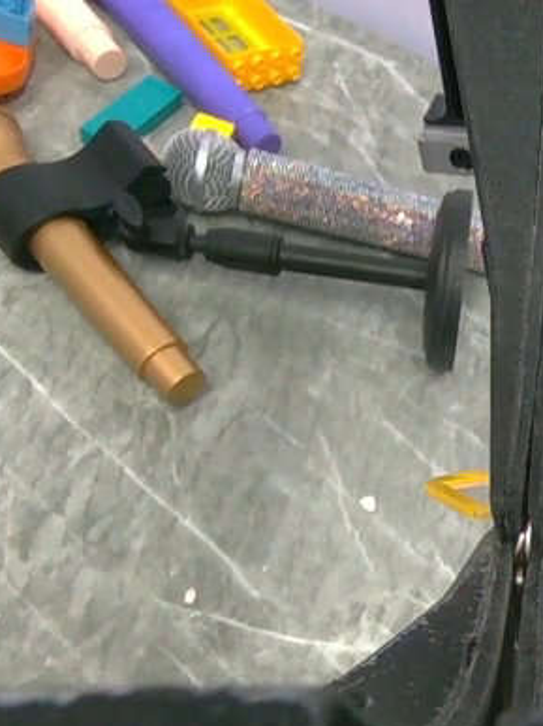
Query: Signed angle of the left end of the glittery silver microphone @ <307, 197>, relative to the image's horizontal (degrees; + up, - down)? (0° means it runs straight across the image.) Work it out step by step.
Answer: Ends: left <164, 159>; right <436, 232>
Result: 15
